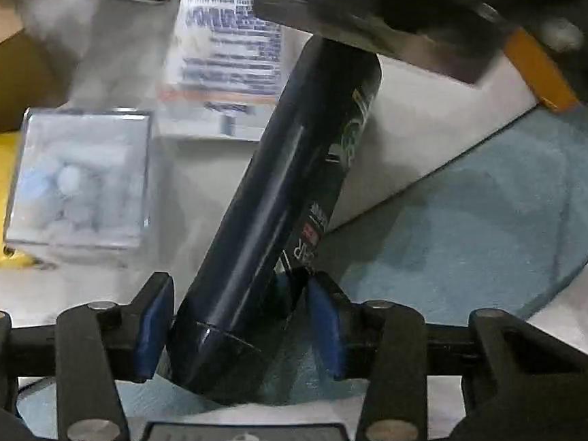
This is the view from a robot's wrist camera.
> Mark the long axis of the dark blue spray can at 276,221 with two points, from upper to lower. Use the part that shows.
352,45 and 195,394
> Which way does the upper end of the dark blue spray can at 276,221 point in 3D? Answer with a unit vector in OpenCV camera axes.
(0.38, -0.88, 0.29)
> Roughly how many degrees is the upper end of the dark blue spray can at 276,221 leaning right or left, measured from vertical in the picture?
Right by 24 degrees
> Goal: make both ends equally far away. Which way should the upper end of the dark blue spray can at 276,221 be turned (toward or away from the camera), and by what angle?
Turn it toward the camera by 18 degrees
